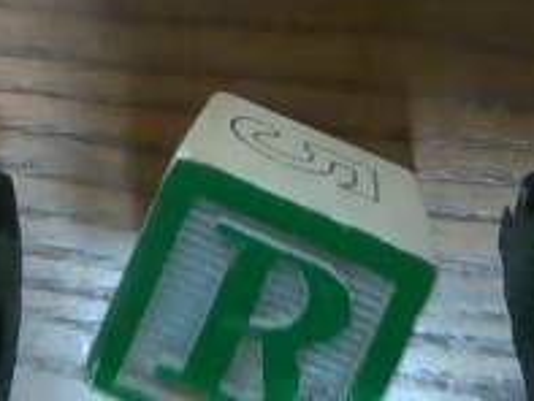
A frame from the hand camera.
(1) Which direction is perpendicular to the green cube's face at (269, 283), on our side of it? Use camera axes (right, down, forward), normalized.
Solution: x=-0.05, y=0.31, z=-0.95
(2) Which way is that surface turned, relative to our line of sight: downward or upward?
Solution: down
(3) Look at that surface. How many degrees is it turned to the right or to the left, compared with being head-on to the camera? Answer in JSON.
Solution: {"direction": "left", "degrees": 3}
